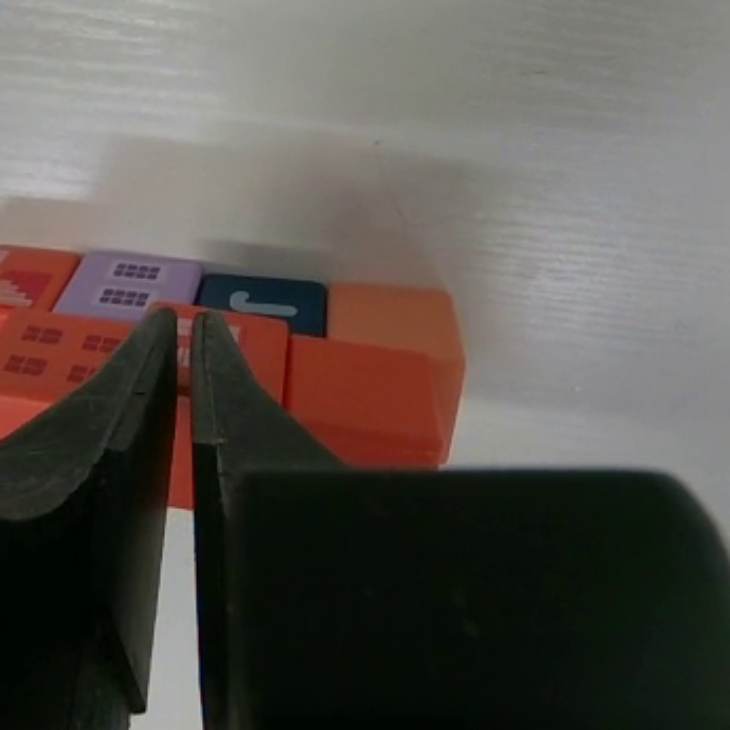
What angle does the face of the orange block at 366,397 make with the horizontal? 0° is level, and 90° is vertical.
88 degrees.
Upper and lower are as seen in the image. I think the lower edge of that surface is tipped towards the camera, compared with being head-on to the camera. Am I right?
Yes.
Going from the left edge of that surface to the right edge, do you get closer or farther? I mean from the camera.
Farther.
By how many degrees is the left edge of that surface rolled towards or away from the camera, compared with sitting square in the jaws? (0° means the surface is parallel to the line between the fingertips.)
Towards by 4 degrees.
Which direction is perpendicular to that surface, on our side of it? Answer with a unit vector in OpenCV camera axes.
x=0.16, y=-0.79, z=-0.60
